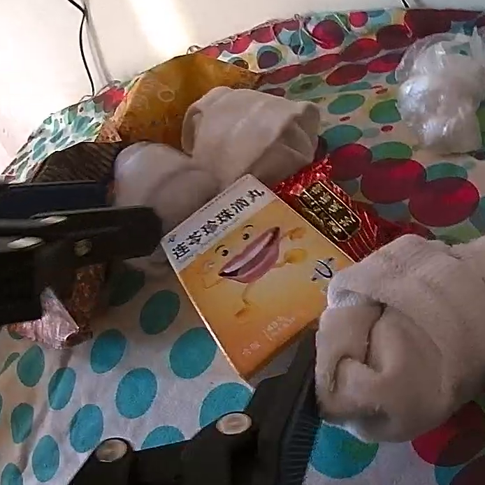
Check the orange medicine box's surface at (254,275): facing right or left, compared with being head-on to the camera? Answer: Left.
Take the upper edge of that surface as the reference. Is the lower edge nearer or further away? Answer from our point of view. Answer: Nearer.
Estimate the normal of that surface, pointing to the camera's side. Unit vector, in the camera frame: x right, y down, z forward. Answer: x=-0.40, y=-0.64, z=-0.66
